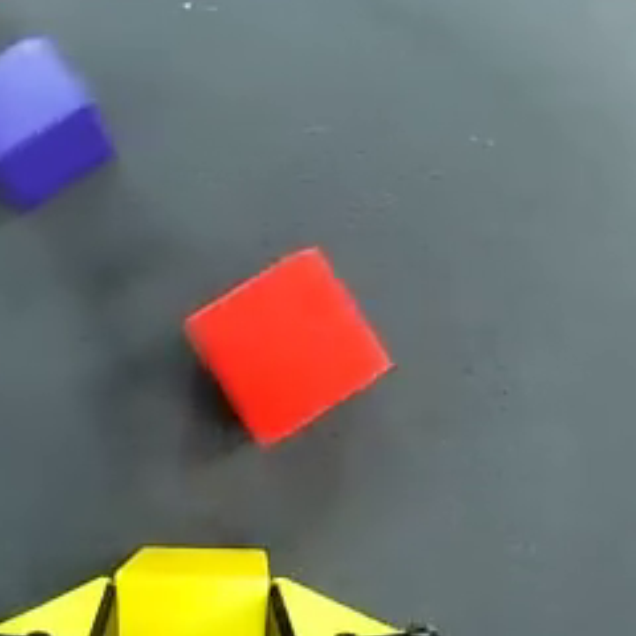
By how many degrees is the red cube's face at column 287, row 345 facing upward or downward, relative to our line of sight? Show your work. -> Normal (right, down, forward): (0.12, -0.18, -0.98)
Result: 8 deg up
